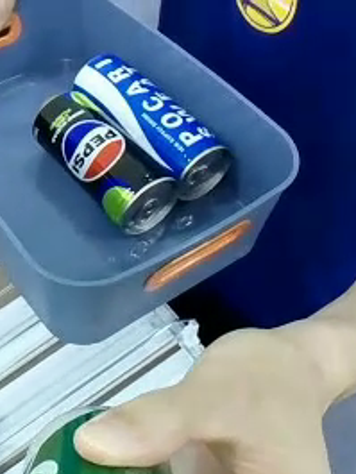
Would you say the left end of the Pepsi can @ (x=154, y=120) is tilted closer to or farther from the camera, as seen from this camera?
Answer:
Farther from the camera.
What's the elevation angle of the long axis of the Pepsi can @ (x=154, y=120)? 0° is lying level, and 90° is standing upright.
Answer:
3°.
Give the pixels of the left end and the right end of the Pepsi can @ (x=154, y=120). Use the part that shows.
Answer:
(x=86, y=63) and (x=219, y=181)
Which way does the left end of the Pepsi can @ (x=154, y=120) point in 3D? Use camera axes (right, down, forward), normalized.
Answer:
(-0.61, -0.67, 0.43)
